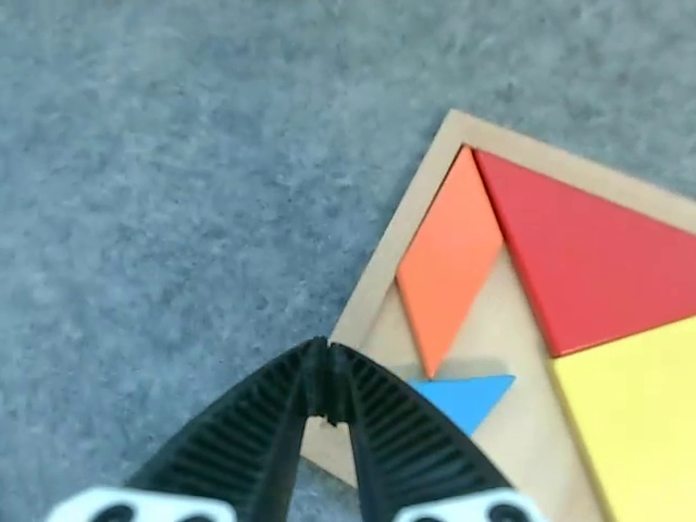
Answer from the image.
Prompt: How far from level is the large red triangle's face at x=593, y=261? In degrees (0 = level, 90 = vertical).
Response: 1 degree

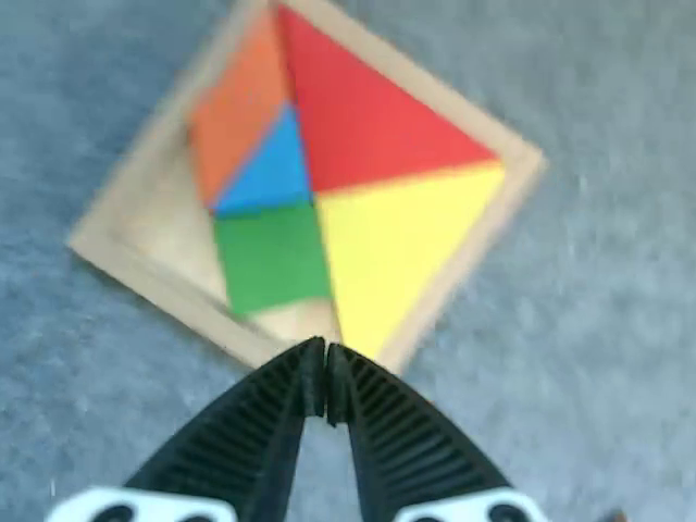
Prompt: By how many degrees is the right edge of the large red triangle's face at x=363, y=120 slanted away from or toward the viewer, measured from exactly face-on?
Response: 4 degrees away

